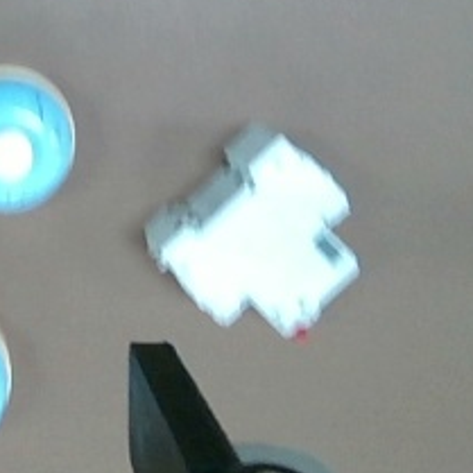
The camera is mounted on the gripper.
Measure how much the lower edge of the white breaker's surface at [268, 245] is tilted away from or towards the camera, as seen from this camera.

away by 19 deg

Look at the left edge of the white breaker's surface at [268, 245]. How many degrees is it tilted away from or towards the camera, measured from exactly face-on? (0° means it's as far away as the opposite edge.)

towards by 18 deg

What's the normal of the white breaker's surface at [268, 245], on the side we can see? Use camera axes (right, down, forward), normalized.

[0.27, 0.30, -0.91]

